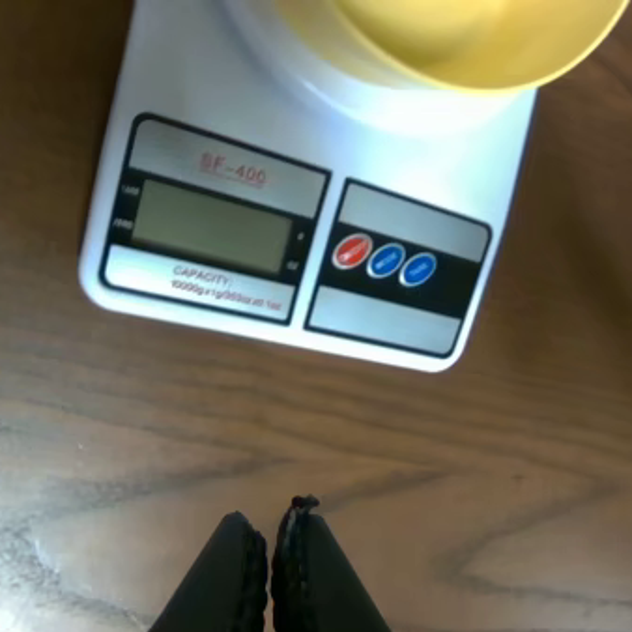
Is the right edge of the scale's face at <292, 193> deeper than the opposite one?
Yes
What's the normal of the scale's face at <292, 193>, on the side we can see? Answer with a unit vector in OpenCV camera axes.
x=0.40, y=0.21, z=-0.89
